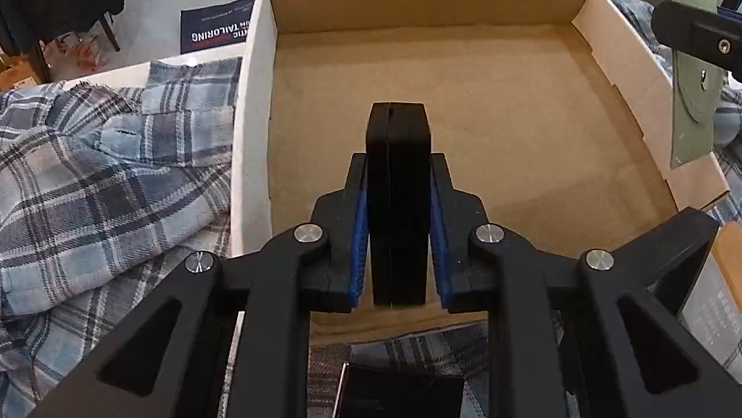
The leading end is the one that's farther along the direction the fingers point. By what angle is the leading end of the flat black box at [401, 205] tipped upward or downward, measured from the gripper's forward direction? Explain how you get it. Ends: upper [404, 102]; lower [396, 306]
Axis, lower to upper (right, down, forward): [0.04, -0.98, -0.19]
Fingers: [0.06, -0.61, 0.79]
Result: 63° upward
